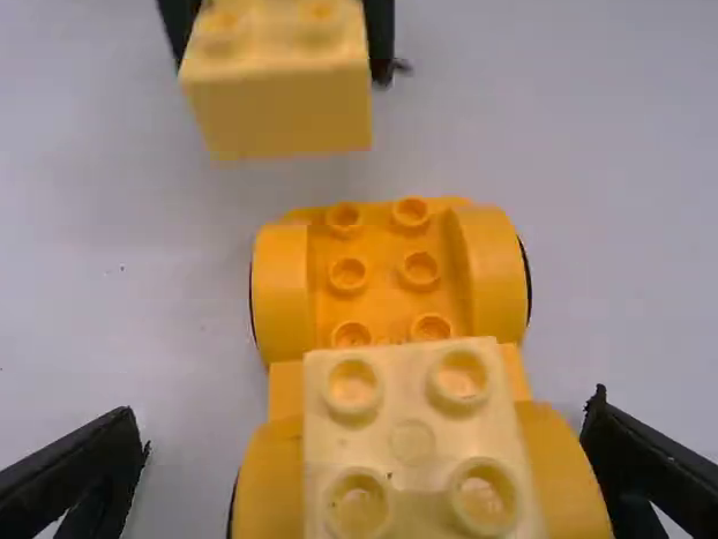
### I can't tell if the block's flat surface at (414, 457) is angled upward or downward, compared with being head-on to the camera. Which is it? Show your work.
Normal (right, down, forward): [-0.05, -0.55, -0.83]
Result: upward

